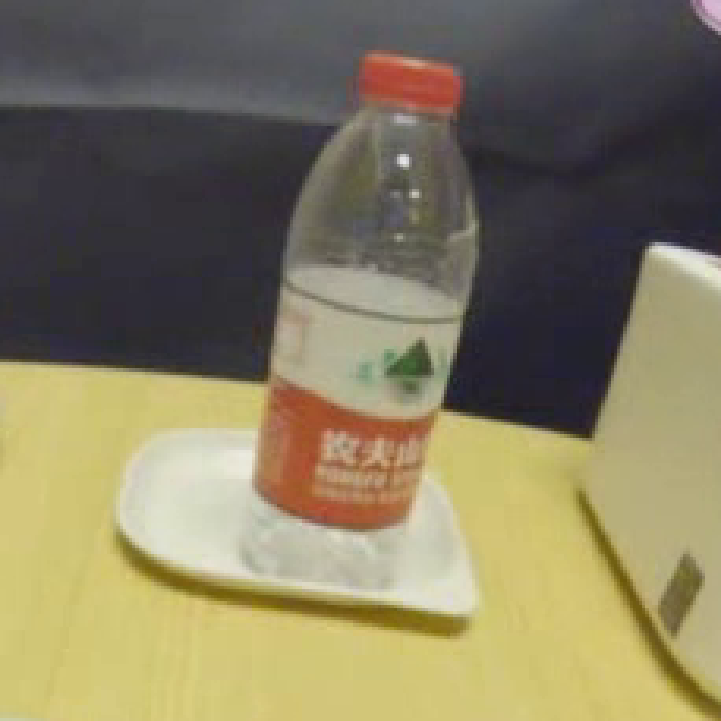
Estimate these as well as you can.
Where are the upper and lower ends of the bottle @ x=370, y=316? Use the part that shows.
x=418, y=59 and x=305, y=584
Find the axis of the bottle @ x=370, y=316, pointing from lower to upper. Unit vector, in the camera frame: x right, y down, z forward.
x=0.21, y=-0.95, z=-0.22
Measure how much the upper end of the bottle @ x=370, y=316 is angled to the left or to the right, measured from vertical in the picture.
12 degrees right
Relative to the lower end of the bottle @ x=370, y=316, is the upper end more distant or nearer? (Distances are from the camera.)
nearer
